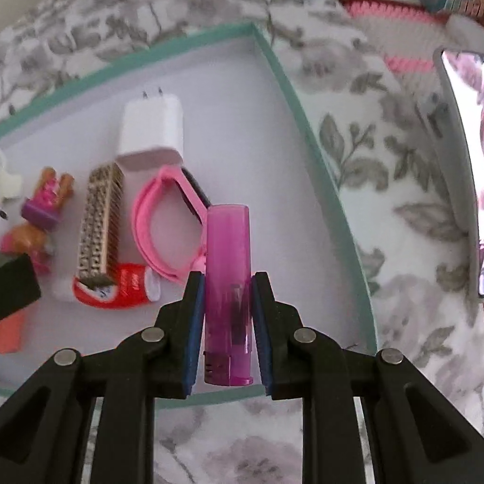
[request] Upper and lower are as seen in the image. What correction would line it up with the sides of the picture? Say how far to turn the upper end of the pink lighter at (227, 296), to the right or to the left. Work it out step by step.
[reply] Ends: upper (228, 204); lower (226, 386)
Result: Turn it 1° to the left
